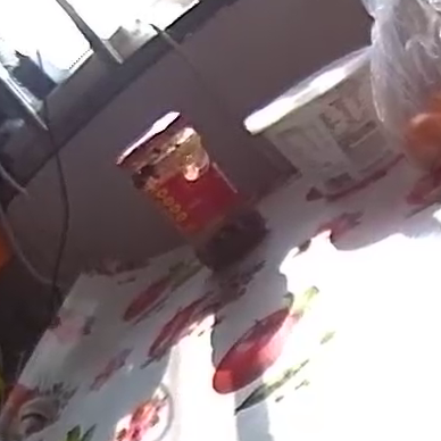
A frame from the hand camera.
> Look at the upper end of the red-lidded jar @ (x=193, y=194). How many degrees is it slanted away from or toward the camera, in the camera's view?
Toward by 8 degrees.
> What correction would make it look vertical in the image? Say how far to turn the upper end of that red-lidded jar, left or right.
Turn it right by 39 degrees.
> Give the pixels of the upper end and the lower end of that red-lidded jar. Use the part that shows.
(x=143, y=132) and (x=244, y=256)
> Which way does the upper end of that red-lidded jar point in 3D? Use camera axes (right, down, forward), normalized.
(-0.62, -0.76, -0.19)
